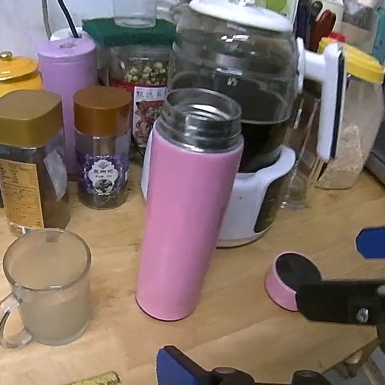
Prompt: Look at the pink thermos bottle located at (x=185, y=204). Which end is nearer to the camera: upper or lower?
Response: upper

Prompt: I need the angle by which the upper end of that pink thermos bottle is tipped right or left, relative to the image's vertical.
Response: 10 degrees right

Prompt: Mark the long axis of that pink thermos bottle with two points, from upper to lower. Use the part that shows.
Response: (x=202, y=88) and (x=160, y=320)

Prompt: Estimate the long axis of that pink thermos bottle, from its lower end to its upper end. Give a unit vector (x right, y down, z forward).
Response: x=0.16, y=-0.81, z=-0.56

